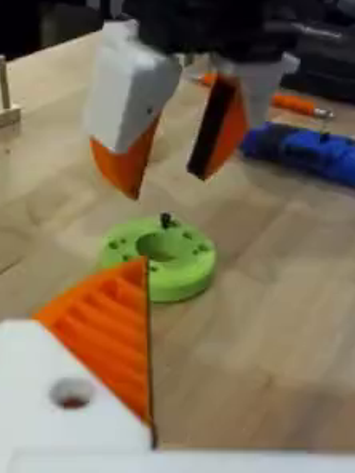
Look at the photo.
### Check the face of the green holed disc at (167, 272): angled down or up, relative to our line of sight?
Up.

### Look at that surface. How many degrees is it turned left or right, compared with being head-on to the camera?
7° right.

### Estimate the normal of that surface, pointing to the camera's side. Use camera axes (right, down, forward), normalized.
x=0.09, y=-0.81, z=-0.58

